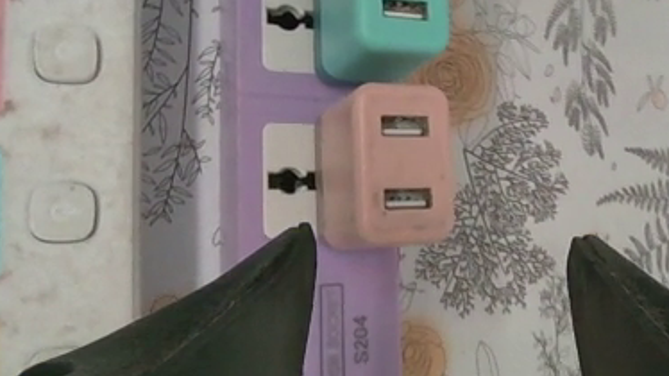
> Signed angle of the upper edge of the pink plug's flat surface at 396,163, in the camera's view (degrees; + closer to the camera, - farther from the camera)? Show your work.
Normal (right, down, forward): (0.26, -0.07, -0.96)
Result: -6
